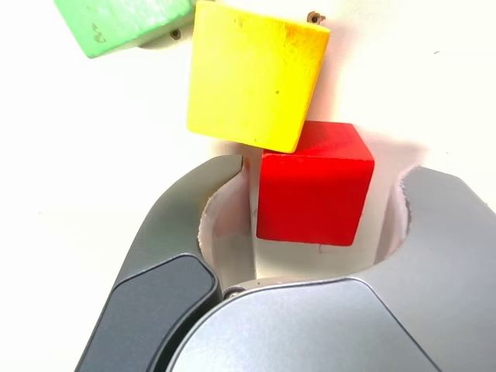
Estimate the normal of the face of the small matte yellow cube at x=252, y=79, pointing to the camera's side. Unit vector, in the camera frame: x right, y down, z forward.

x=-0.11, y=0.47, z=-0.88

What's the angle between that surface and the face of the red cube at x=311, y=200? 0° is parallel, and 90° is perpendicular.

3°.

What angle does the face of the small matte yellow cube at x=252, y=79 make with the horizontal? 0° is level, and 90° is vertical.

2°.

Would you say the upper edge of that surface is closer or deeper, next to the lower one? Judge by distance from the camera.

Closer.

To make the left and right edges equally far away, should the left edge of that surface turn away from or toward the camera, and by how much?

Turn it toward the camera by 5°.

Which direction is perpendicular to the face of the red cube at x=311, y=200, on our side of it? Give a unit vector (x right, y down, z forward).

x=-0.12, y=0.42, z=-0.90

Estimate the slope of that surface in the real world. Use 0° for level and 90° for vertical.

6°.

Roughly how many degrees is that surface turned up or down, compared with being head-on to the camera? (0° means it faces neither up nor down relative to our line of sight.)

Down by 27°.

